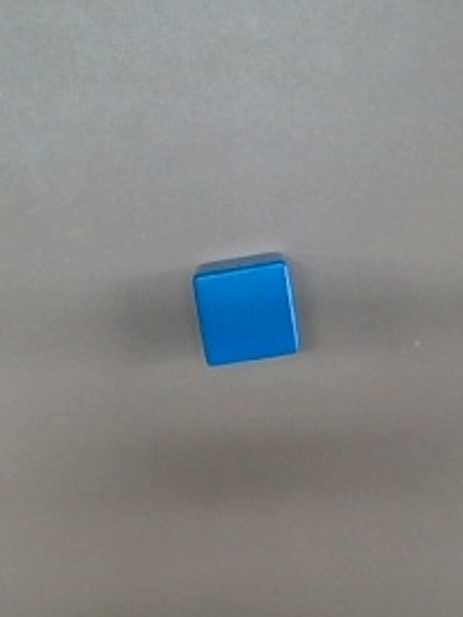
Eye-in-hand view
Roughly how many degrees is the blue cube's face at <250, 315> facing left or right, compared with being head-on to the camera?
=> Right by 1°
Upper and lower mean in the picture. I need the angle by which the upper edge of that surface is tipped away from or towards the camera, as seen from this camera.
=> Towards the camera by 7°
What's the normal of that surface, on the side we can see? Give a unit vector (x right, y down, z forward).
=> (-0.01, 0.12, -0.99)
